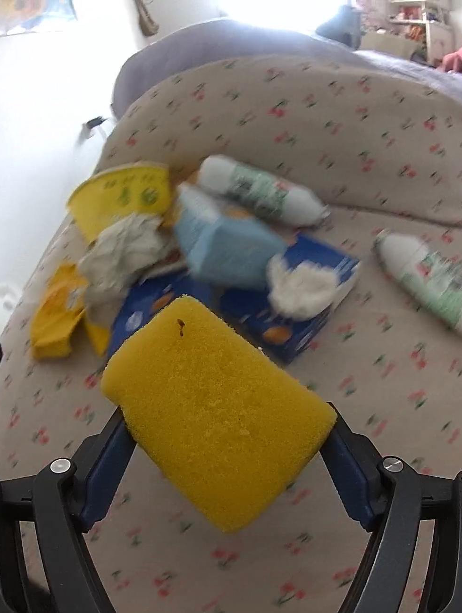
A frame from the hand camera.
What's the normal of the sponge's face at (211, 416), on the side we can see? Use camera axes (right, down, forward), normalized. [-0.07, -0.48, -0.87]
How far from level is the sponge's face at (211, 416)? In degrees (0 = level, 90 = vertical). 10 degrees.
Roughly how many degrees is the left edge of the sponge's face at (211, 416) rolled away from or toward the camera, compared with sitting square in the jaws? Away by 5 degrees.
